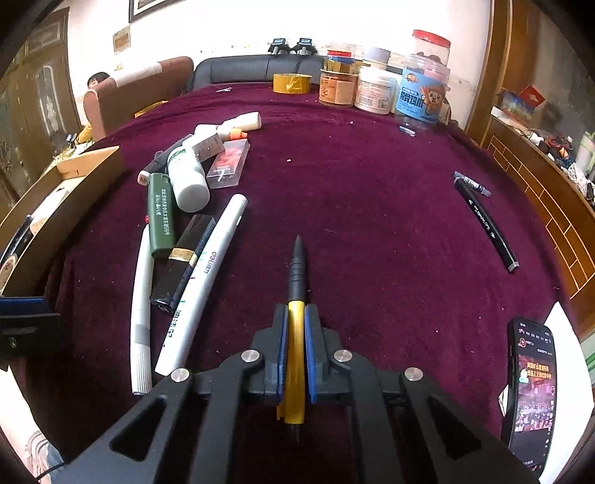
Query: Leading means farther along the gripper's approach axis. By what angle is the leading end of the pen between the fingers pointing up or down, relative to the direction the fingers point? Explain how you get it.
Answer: Ends: upper column 298, row 236; lower column 294, row 424
Axis, lower to upper (right, down, forward): x=0.02, y=-0.71, z=0.71
Fingers: x=-0.01, y=-0.22, z=0.98
Result: up by 32 degrees
